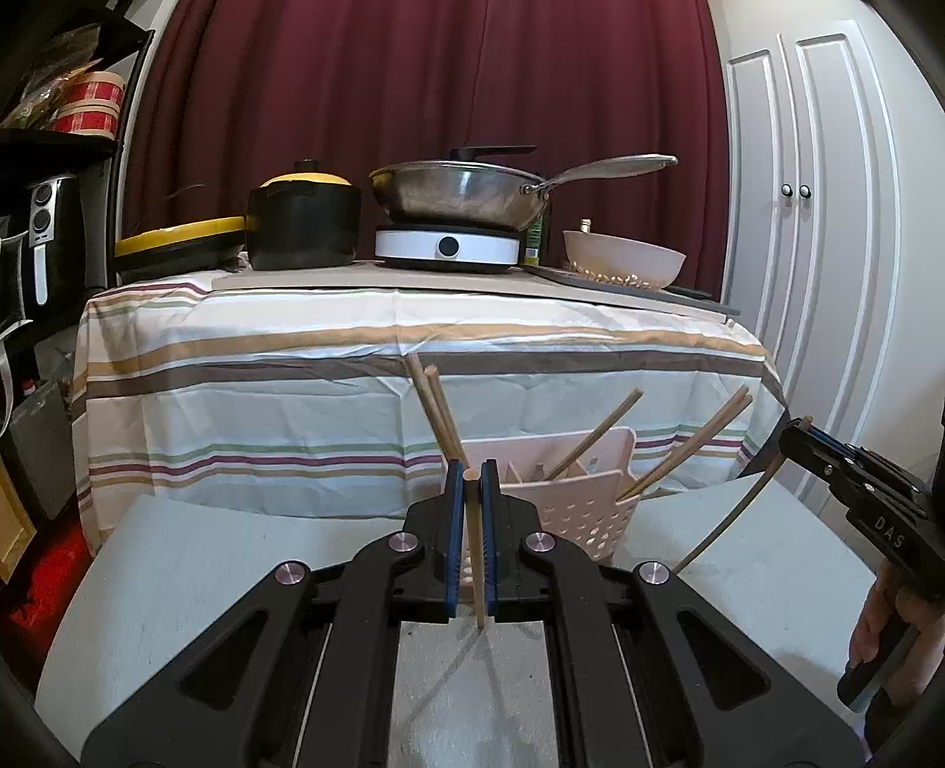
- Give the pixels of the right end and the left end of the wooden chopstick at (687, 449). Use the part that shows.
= (750, 391) and (618, 502)
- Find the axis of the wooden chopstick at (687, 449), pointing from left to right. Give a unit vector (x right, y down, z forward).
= x=0.57, y=-0.66, z=-0.48
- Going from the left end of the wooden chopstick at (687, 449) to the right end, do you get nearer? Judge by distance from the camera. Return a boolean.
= True
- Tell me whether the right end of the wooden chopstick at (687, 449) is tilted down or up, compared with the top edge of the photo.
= Up.
